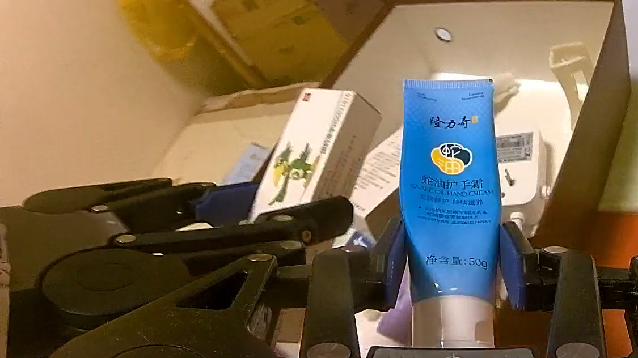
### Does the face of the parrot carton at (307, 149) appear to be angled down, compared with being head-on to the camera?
No

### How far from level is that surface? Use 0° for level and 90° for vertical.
12 deg

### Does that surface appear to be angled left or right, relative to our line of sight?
Left

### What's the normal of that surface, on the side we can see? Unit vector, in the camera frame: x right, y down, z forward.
[-0.58, -0.36, -0.73]

